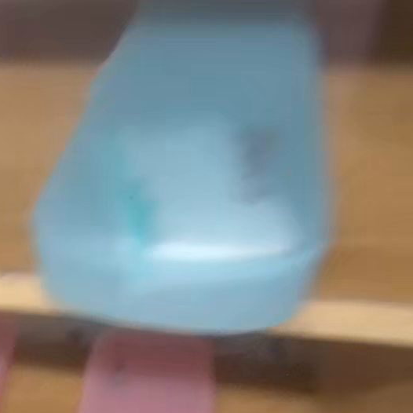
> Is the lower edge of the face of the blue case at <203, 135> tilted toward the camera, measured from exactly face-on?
Yes
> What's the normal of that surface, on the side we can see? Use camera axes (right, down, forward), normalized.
x=0.09, y=-0.88, z=-0.47
